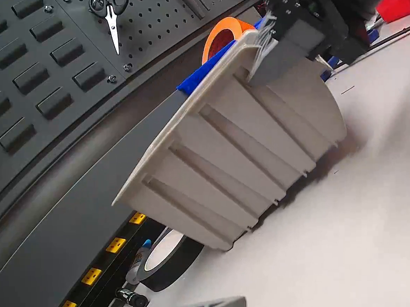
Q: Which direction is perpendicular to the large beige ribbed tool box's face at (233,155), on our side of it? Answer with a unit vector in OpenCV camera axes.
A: [0.01, 0.48, -0.88]
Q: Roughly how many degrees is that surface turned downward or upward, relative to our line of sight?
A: 29° down
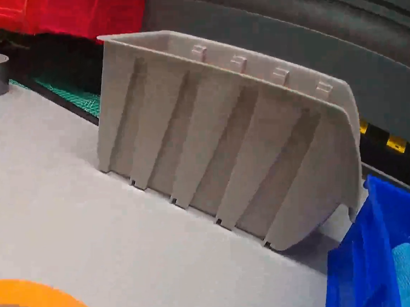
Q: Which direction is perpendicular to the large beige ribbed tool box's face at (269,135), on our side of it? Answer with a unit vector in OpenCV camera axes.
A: [-0.34, 0.32, -0.88]
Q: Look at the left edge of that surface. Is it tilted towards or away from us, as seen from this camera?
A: away
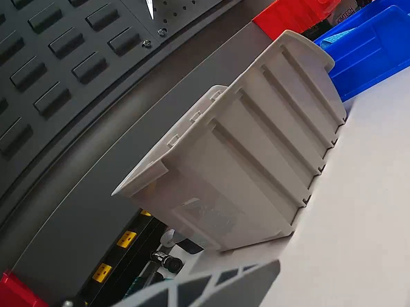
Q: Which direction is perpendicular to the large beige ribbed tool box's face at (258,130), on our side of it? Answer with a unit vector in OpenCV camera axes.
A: [0.52, -0.22, -0.82]
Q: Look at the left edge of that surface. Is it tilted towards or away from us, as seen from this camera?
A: towards
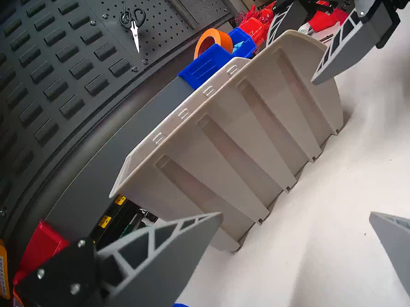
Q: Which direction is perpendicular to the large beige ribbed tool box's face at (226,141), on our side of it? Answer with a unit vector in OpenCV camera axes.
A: [0.29, 0.30, -0.91]
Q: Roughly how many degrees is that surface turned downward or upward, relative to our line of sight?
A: 16° down
